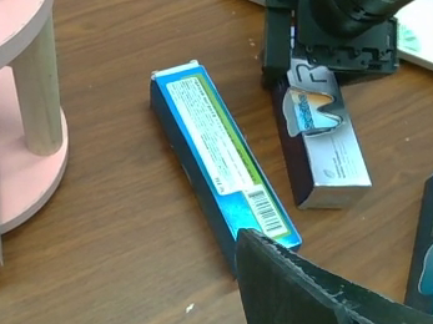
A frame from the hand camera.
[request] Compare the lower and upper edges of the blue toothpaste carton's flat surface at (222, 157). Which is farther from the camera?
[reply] the upper edge
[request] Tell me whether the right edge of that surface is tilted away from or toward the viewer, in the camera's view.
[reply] away from the viewer
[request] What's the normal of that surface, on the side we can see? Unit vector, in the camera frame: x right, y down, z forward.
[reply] (0.19, -0.54, -0.82)
